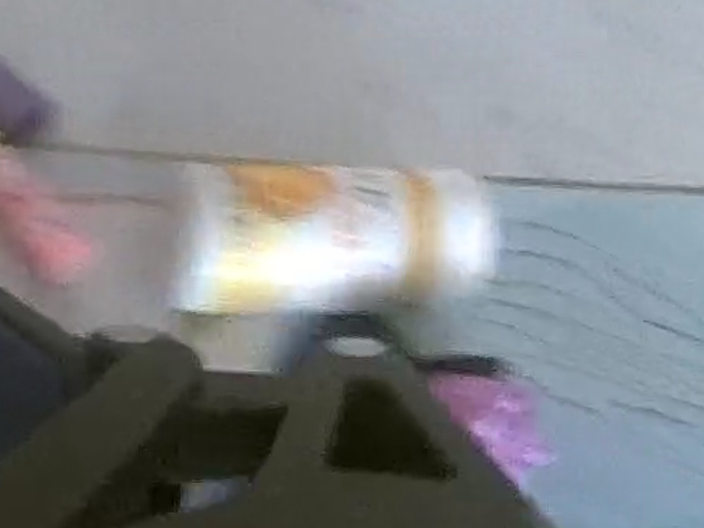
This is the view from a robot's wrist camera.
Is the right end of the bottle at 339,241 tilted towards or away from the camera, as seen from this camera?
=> away
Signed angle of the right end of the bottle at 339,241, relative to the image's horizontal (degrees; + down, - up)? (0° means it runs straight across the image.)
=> 0
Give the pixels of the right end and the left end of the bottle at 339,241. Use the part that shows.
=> 498,239 and 177,239
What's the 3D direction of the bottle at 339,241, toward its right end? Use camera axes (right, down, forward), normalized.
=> x=0.91, y=0.02, z=0.41
